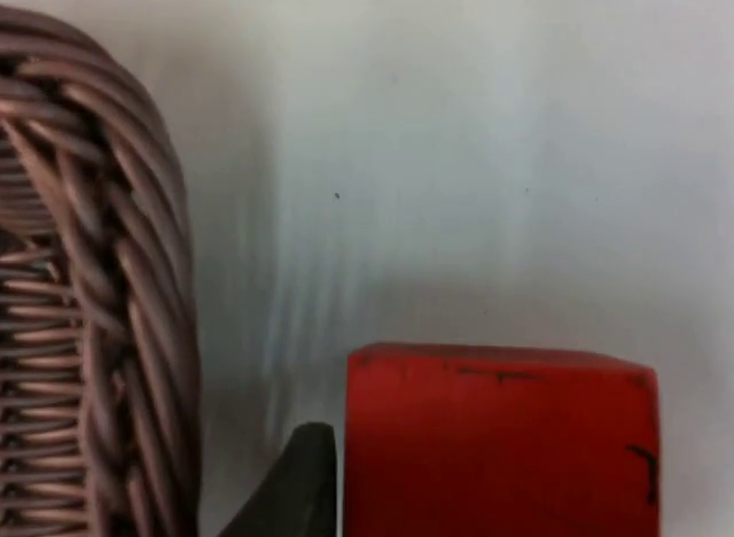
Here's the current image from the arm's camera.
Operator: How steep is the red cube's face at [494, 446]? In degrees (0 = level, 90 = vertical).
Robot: 10 deg.
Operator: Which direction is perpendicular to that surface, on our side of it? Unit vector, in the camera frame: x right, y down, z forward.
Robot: x=-0.09, y=-0.25, z=-0.96
